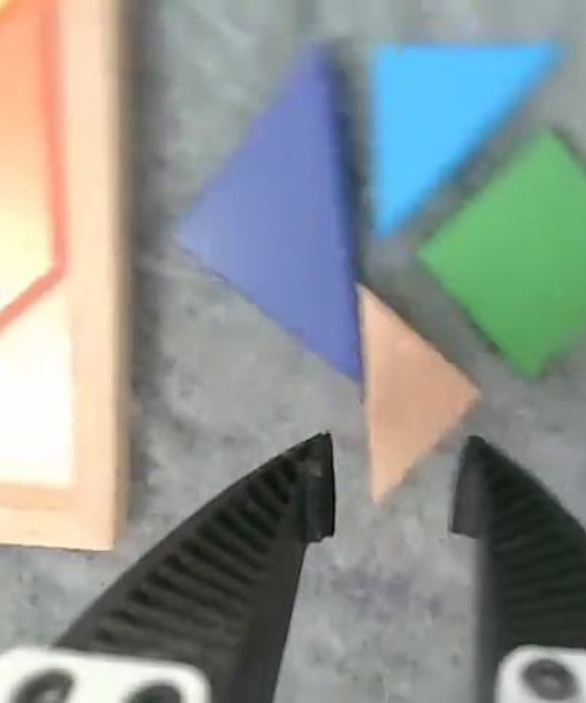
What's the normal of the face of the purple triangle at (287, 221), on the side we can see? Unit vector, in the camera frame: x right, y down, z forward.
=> x=-0.09, y=0.28, z=-0.96
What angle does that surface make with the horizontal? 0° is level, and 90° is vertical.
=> 1 degree.
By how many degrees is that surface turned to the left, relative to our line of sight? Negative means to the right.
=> 6
